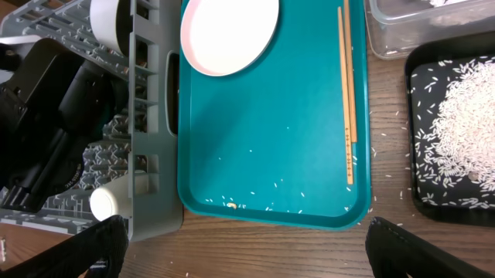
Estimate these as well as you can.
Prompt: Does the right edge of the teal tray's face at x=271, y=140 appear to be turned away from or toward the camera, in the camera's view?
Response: toward

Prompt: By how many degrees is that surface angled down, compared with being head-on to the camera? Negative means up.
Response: -3

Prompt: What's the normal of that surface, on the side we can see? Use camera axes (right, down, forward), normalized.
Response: x=-0.45, y=-0.06, z=-0.89

